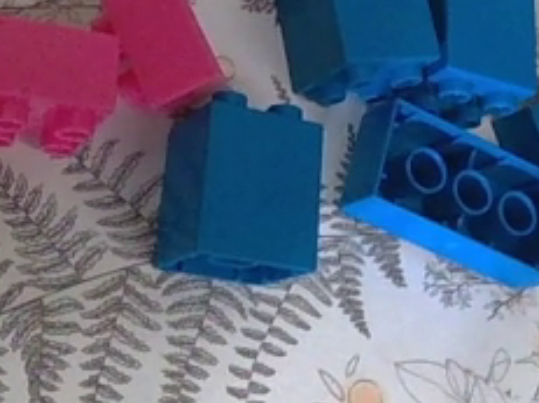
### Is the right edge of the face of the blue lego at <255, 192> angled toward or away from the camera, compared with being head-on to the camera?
away

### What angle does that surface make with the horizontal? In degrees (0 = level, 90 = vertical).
1 degree

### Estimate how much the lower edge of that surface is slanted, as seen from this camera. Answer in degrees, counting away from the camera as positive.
-12

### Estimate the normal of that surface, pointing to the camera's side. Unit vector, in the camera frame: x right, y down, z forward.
x=0.41, y=-0.19, z=-0.89

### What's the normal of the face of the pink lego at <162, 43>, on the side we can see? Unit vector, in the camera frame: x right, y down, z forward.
x=0.03, y=-0.02, z=-1.00

